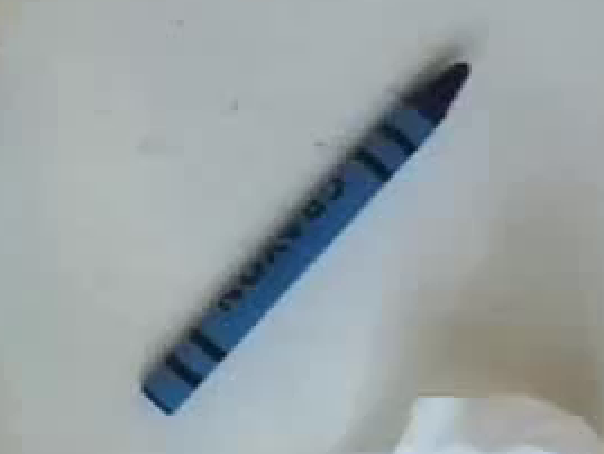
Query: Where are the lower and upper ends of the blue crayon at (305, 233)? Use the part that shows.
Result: (151, 402) and (466, 59)
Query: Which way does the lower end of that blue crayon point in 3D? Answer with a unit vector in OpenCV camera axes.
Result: (-0.66, 0.74, -0.10)
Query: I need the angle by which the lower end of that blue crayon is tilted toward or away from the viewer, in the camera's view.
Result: toward by 6°
